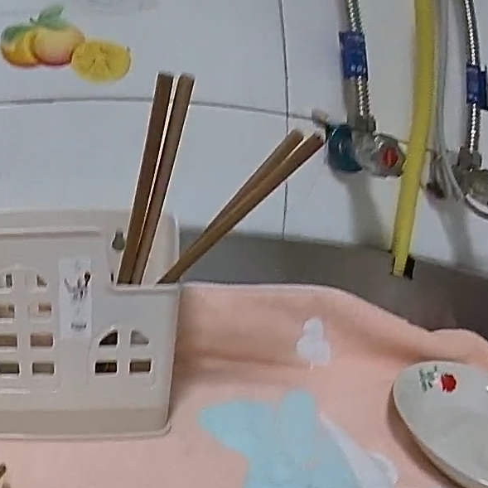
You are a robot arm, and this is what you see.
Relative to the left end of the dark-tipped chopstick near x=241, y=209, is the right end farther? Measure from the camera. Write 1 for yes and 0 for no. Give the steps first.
Ends: right x=321, y=136; left x=159, y=284
Axis, left to right (right, down, forward): x=0.69, y=-0.59, z=-0.41
Result: 0
